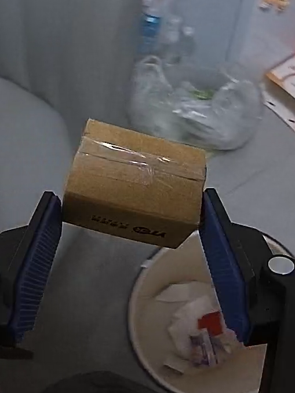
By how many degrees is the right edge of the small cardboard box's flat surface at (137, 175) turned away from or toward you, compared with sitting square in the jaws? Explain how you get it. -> Normal (right, down, forward): [0.20, -0.40, -0.89]
Line between the fingertips: [1.00, 0.00, 0.07]
Result: 8 degrees away
